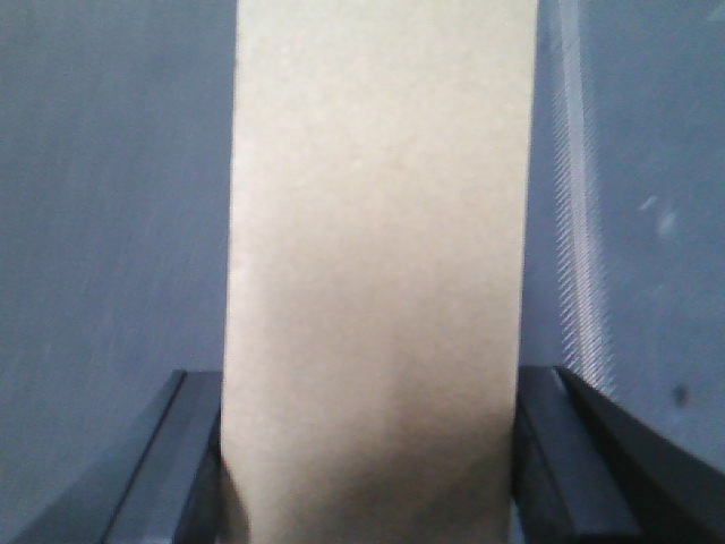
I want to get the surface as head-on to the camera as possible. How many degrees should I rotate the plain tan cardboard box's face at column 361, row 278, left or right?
0 degrees
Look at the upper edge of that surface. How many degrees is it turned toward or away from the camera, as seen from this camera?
toward by 5 degrees
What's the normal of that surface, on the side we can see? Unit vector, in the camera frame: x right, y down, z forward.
(0.00, 0.07, -1.00)
